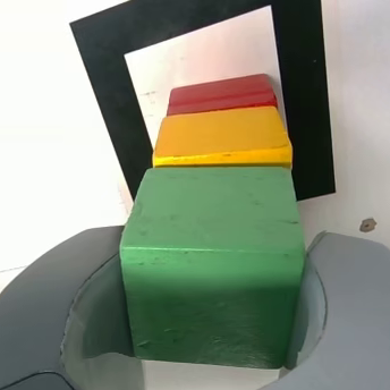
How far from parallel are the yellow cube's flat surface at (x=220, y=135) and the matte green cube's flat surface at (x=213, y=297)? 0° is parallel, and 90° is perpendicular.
85 degrees
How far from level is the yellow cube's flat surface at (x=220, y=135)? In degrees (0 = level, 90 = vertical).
89 degrees
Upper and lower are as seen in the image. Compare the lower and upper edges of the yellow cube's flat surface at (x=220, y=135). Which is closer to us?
lower
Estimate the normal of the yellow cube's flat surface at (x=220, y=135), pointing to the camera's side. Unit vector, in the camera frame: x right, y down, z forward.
(-0.05, -0.88, -0.46)
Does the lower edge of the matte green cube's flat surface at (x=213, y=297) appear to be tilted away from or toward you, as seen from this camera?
away
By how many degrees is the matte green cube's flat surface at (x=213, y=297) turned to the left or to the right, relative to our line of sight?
left by 3 degrees
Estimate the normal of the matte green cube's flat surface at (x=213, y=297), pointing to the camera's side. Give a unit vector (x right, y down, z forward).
(-0.07, 0.39, -0.92)
